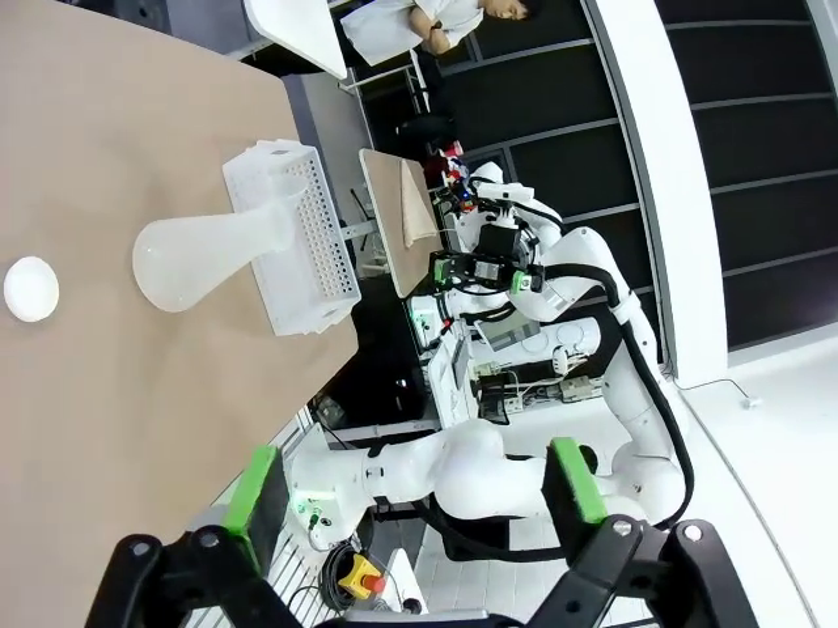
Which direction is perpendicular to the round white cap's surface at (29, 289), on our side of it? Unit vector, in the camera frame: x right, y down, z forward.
(0.95, -0.20, -0.23)

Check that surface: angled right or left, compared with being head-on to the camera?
right

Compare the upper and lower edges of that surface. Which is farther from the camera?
upper

